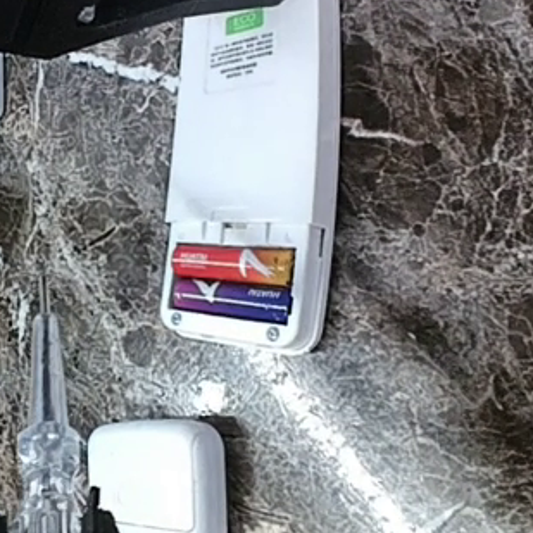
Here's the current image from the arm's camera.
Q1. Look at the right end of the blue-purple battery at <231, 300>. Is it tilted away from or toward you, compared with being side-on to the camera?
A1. Toward

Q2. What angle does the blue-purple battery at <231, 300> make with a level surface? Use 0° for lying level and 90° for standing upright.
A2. 2°

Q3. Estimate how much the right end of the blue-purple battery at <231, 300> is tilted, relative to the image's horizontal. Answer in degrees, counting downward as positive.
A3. 7

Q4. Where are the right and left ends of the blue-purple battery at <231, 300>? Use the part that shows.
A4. <291, 307> and <172, 293>

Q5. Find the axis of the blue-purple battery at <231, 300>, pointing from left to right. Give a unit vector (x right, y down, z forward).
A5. [0.86, 0.06, -0.51]

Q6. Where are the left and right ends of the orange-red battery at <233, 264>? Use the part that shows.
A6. <172, 260> and <293, 267>

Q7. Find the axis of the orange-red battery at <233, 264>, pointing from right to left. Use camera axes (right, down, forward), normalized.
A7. [-0.86, -0.05, 0.51]

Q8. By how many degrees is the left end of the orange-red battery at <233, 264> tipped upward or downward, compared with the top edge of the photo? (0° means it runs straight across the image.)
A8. Up by 3°

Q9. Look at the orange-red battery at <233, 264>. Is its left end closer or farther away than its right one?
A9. Farther away

